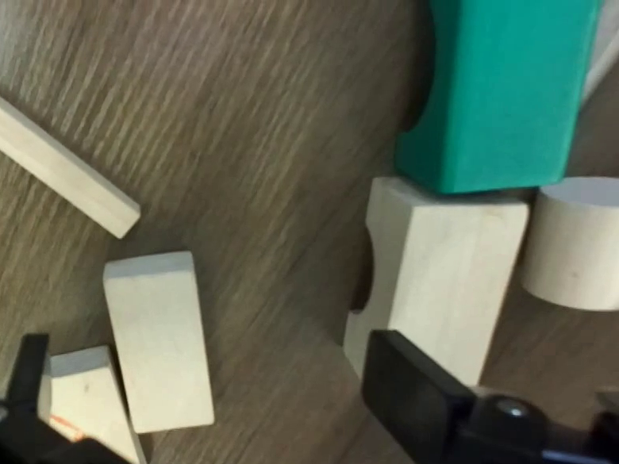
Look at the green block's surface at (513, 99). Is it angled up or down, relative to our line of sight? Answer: down
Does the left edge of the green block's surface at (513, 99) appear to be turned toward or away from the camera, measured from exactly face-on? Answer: toward
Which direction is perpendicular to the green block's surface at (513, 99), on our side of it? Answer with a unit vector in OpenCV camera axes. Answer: [0.24, 0.30, -0.92]
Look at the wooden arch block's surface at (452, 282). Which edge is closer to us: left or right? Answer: the left edge
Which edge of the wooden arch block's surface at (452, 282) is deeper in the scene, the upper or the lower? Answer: the lower edge
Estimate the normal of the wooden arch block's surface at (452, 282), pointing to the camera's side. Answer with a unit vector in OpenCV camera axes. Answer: [0.22, 0.34, -0.91]
